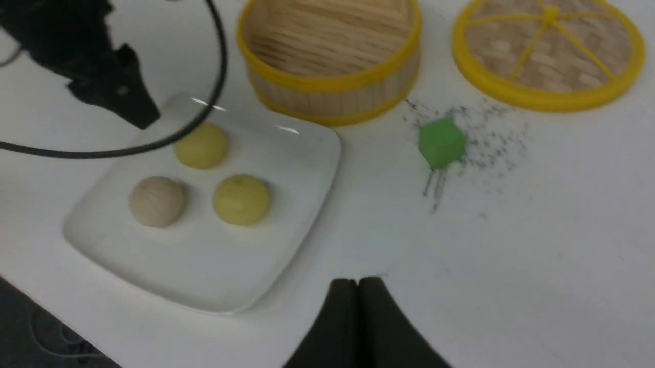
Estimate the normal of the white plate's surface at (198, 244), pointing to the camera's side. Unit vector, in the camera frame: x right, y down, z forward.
(-0.12, -0.58, -0.81)

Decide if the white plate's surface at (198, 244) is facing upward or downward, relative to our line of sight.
Upward.

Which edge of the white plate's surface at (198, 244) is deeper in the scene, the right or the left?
The left edge.

